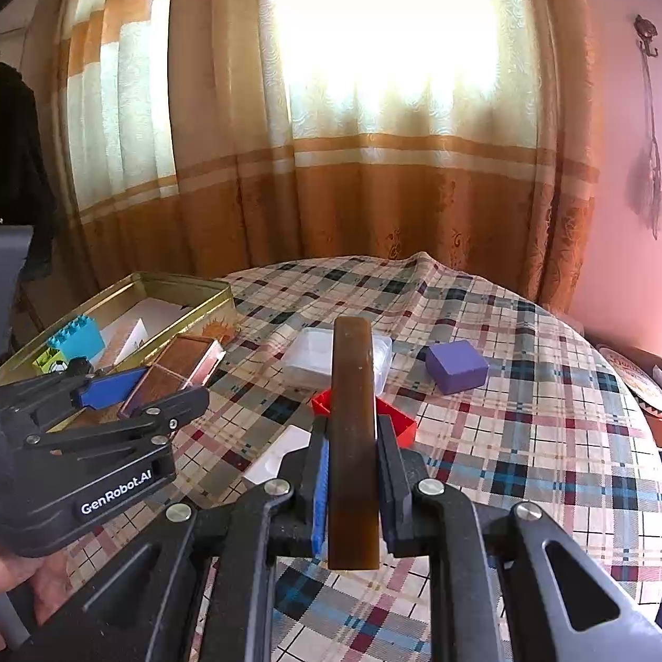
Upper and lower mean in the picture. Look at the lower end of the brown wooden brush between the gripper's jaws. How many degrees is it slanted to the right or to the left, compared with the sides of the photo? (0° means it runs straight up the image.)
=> To the left by 1 degree
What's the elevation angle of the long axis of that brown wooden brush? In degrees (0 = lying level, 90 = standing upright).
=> 22 degrees
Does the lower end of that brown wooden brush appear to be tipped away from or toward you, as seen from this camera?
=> Toward me
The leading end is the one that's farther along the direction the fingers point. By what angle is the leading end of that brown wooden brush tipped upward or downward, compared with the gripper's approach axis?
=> Upward by 40 degrees
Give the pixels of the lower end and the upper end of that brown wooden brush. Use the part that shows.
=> 350,569 and 354,316
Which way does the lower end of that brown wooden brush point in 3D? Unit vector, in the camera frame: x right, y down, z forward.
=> [-0.05, 0.80, -0.60]
